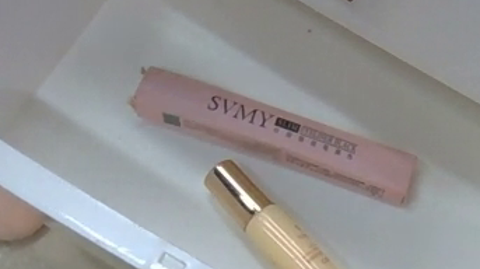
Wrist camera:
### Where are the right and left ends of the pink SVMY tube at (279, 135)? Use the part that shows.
(411, 182) and (134, 84)

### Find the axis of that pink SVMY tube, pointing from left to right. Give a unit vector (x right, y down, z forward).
(0.93, 0.30, -0.21)

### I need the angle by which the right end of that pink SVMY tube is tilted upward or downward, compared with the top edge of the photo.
Down by 19 degrees

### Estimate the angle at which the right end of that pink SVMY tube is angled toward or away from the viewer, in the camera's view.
Toward by 9 degrees

